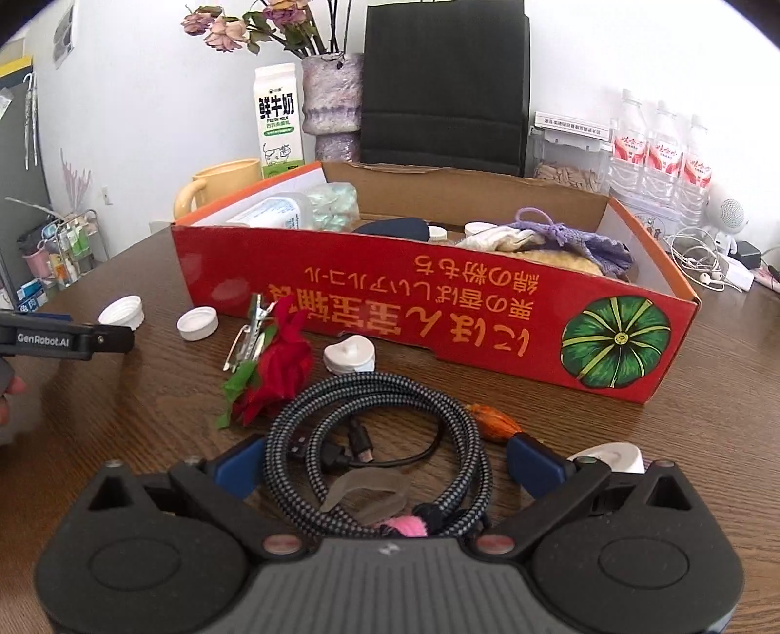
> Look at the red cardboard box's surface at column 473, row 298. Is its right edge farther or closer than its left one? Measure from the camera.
closer
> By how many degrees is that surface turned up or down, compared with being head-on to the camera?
down by 31 degrees
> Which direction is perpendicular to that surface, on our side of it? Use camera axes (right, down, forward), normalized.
x=-0.33, y=0.55, z=-0.77
